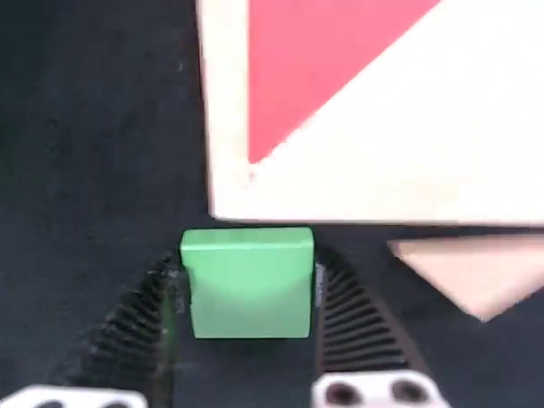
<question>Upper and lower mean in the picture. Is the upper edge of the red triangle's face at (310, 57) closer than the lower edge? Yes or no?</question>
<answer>Yes.</answer>
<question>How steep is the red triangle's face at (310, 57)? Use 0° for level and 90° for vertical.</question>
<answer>2°.</answer>
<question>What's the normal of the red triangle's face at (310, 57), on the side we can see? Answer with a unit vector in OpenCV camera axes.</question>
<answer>(0.03, 0.49, -0.87)</answer>
